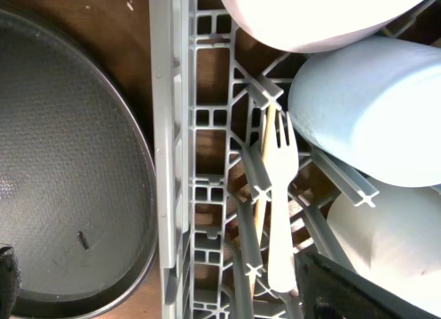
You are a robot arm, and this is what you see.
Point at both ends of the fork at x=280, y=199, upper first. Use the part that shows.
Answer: x=279, y=112 and x=281, y=292
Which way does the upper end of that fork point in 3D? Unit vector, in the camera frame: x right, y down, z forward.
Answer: (-0.08, -0.92, -0.39)
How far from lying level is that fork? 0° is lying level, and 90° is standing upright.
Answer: 3 degrees
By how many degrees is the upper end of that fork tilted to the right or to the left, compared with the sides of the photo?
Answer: 0 degrees
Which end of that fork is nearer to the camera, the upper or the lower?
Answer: the upper end
